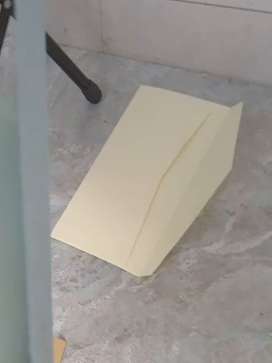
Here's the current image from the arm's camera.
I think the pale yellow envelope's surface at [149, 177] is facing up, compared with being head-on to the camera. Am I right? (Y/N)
Y
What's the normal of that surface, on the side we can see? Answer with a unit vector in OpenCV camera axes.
x=-0.02, y=-0.62, z=-0.78
